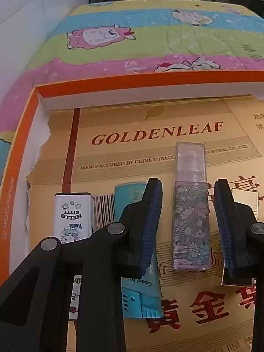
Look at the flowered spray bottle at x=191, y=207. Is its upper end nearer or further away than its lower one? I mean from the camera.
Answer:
Further away.
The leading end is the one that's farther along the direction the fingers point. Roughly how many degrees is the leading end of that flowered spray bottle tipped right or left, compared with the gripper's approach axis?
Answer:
Left by 1°.
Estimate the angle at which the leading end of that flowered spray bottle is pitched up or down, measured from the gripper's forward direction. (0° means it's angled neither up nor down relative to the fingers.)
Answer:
Up by 34°.
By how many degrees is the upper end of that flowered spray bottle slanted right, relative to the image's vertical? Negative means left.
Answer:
-2
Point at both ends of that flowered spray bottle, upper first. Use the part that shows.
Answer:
x=189, y=142 and x=193, y=271
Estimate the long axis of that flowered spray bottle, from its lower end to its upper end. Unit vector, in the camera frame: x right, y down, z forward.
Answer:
x=0.12, y=-0.88, z=0.46
